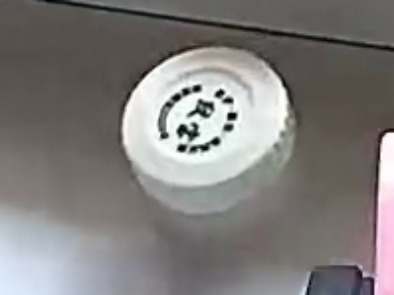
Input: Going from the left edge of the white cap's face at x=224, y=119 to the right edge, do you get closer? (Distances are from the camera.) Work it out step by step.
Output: Normal (right, down, forward): (-0.27, -0.51, -0.82)
Result: Yep
